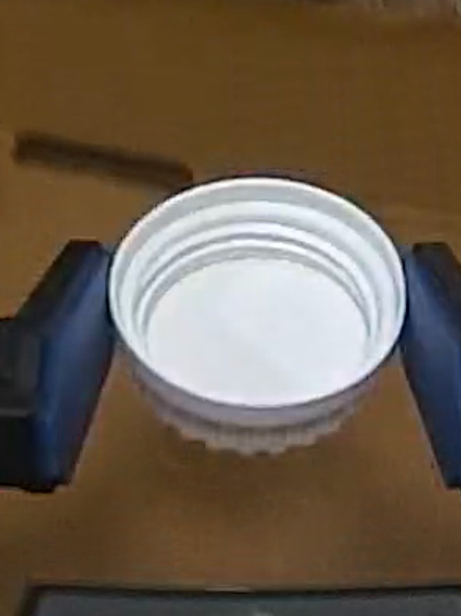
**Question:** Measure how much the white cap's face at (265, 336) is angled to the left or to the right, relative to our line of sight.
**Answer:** 4° to the right

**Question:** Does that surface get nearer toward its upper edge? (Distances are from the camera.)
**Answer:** no

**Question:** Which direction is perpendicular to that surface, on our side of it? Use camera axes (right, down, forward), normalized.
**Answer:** x=0.04, y=-0.54, z=-0.84

